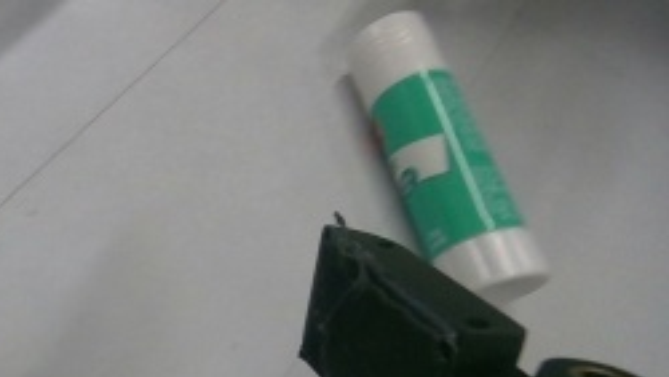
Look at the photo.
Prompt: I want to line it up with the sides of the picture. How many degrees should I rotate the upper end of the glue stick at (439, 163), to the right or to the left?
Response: turn it right by 25°

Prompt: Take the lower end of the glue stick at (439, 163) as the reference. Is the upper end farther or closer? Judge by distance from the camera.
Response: farther

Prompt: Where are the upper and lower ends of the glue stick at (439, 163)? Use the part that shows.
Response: (373, 24) and (504, 303)

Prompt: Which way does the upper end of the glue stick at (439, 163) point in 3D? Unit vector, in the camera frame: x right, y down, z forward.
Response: x=-0.33, y=-0.83, z=0.46

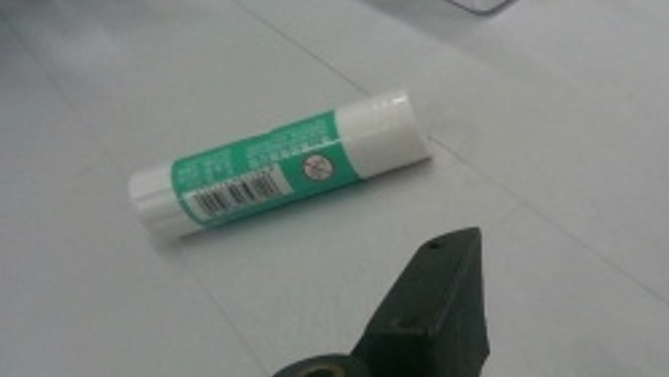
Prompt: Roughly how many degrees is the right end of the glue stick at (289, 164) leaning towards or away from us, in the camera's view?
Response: towards by 17°

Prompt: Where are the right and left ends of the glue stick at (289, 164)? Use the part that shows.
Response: (416, 120) and (140, 216)

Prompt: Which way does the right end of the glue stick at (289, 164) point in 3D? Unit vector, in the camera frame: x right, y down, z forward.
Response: x=0.91, y=-0.35, z=-0.24

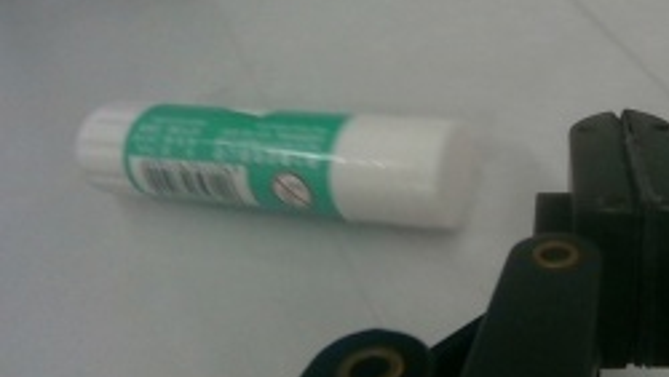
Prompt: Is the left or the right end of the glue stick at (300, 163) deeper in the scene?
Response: left

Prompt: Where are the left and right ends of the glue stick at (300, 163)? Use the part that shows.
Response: (76, 143) and (475, 180)

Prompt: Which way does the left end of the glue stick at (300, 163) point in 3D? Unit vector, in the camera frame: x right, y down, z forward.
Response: x=-0.84, y=-0.11, z=0.53

